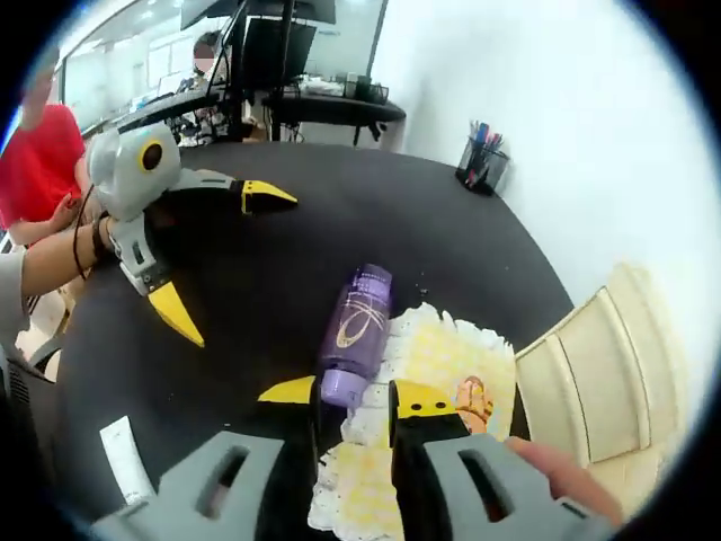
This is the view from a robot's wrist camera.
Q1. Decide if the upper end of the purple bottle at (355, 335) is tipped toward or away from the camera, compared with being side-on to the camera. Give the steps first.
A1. Ends: upper (373, 265); lower (336, 405)
Axis, lower to upper (right, down, forward): (0.22, -0.74, 0.63)
Result: away from the camera

